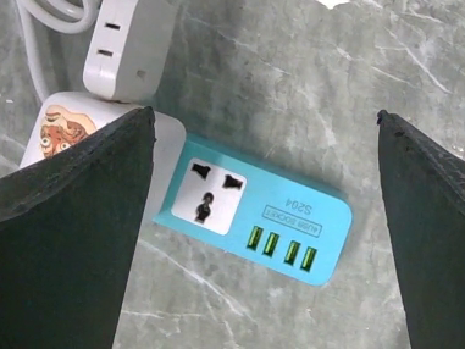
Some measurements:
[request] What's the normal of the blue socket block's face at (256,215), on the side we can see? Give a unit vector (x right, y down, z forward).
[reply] [-0.14, 0.13, -0.98]
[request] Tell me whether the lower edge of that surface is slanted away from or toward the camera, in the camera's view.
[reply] away
